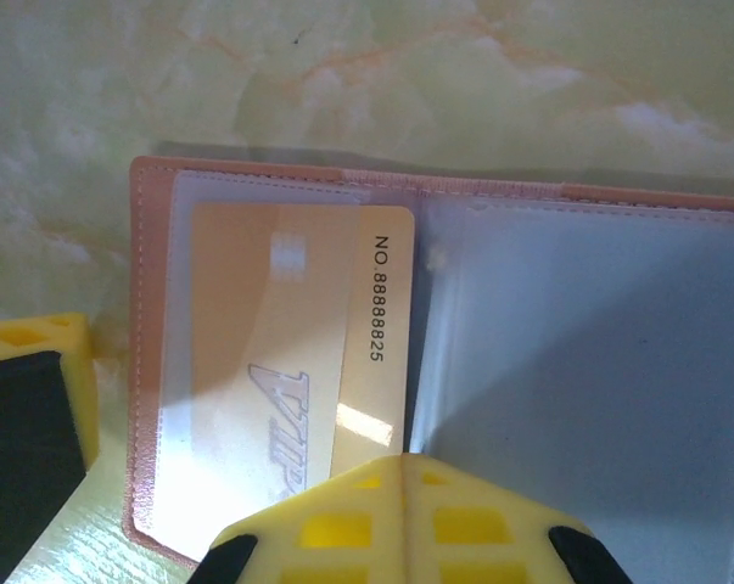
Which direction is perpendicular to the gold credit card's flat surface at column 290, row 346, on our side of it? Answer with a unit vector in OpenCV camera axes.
x=-0.43, y=0.08, z=-0.90

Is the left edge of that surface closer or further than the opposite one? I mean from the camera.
Further.

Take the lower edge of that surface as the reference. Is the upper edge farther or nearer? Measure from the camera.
Nearer.

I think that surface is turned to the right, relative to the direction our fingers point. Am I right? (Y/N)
N

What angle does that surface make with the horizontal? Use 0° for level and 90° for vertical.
1°.

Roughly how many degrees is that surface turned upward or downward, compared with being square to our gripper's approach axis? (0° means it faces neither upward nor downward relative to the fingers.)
20° up.

